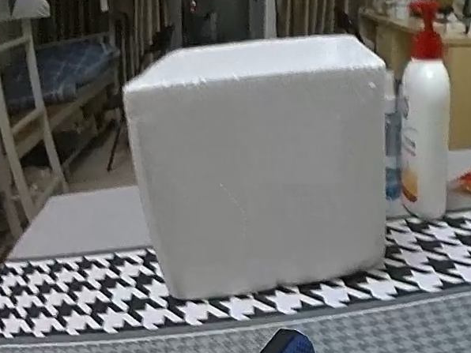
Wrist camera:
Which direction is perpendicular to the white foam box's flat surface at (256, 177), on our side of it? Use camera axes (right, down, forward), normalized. (-0.05, 0.40, -0.91)
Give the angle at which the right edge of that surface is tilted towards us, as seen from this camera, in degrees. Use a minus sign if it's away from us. 1
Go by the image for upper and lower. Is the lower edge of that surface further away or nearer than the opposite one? Further away
